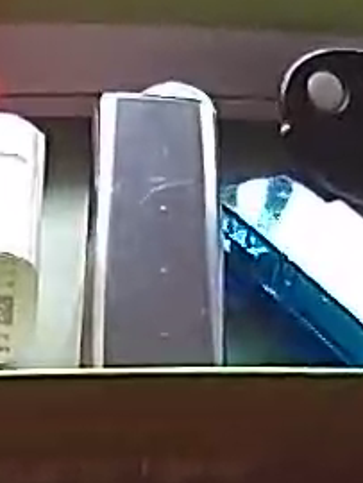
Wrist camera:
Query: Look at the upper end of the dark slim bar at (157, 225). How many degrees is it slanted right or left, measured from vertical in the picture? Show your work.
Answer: Ends: upper (153, 83); lower (157, 368)
Result: 1° left
